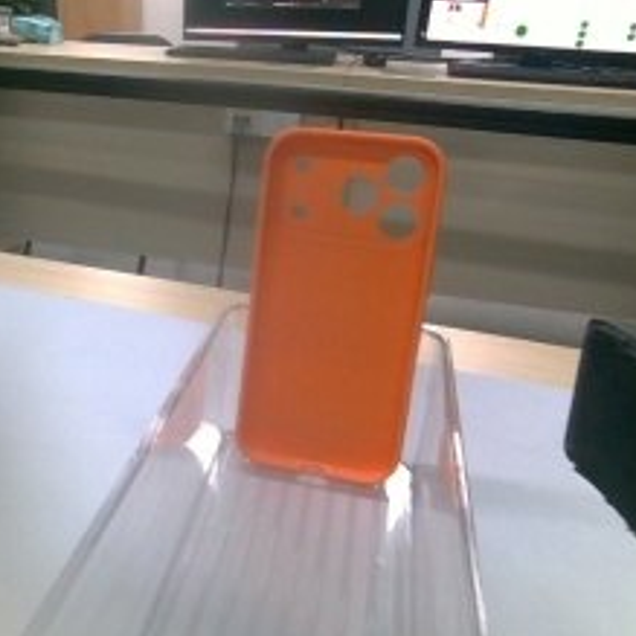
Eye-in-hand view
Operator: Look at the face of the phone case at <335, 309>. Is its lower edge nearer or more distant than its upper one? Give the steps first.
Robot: Normal (right, down, forward): x=-0.10, y=0.17, z=-0.98
Result: More distant.
